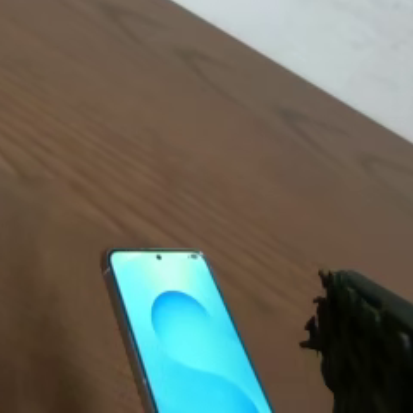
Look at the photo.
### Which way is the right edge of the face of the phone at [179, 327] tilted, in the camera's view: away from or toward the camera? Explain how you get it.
Normal (right, down, forward): (0.54, -0.59, -0.60)
Result: Away.

